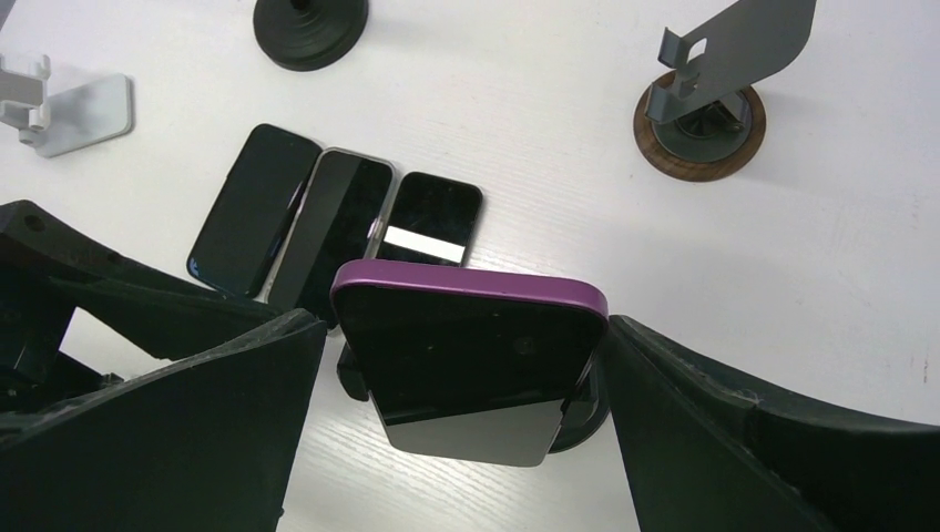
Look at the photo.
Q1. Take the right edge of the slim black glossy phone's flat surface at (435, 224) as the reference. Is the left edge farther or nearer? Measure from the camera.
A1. Farther

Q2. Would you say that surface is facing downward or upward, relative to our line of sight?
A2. Up

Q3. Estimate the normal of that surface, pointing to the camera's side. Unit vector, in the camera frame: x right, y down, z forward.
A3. [-0.19, -0.13, -0.97]

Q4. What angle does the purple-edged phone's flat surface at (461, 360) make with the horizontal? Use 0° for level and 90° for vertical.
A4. 59°

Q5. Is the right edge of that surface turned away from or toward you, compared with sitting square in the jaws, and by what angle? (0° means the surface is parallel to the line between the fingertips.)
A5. Toward by 4°

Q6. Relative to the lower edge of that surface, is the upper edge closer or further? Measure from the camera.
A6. Closer

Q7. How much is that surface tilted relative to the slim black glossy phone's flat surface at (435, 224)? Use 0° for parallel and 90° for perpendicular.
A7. 56°

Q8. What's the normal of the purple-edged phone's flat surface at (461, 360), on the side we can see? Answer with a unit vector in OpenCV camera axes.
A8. [-0.07, 0.74, -0.67]

